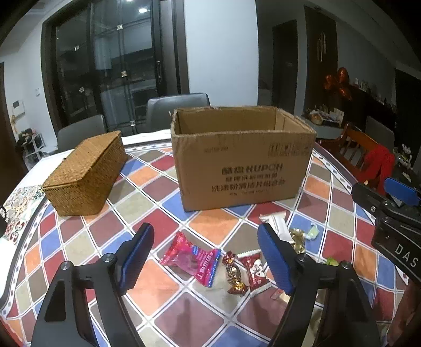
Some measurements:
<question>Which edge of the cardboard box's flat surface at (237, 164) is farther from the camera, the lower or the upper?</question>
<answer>lower</answer>
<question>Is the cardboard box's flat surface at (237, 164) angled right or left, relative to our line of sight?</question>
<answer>right</answer>
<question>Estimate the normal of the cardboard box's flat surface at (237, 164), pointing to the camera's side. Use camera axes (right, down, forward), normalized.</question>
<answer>x=0.12, y=0.61, z=-0.79</answer>
